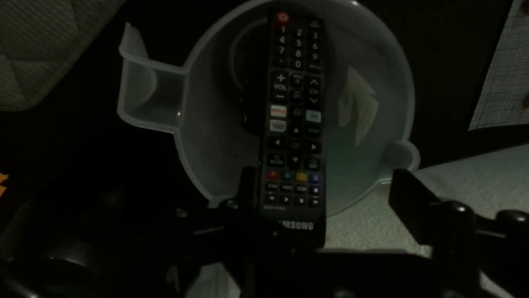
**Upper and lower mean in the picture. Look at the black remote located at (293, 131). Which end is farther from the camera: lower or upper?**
the upper end

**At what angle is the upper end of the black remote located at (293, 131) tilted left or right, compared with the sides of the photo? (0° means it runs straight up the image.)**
right by 1 degree

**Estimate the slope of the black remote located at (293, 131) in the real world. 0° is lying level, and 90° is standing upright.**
51 degrees

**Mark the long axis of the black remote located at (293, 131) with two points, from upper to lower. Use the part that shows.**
(294, 10) and (291, 246)

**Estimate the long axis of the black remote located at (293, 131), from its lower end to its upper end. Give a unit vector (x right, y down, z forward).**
(0.04, -0.96, 0.29)

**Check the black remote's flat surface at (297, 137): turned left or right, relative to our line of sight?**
right

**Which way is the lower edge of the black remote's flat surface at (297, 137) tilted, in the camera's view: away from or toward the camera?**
toward the camera

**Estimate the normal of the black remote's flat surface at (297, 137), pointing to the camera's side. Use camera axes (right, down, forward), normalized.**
(0.21, -0.27, -0.94)

